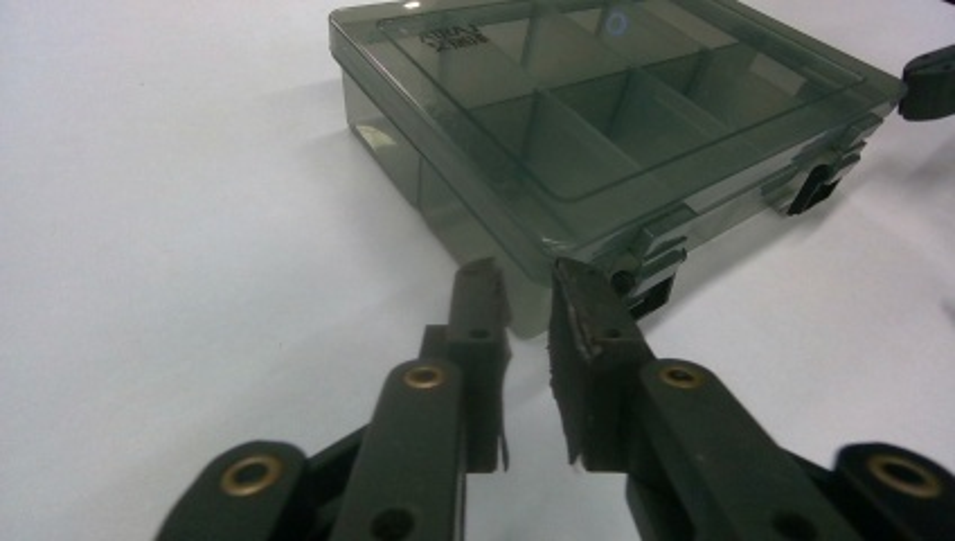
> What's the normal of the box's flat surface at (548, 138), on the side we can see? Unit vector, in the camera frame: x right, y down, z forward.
x=0.17, y=-0.65, z=-0.74
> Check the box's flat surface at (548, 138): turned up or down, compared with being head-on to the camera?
Up.
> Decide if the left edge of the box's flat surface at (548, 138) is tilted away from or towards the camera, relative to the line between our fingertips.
Towards.
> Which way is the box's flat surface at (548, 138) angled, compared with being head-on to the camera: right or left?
Right.
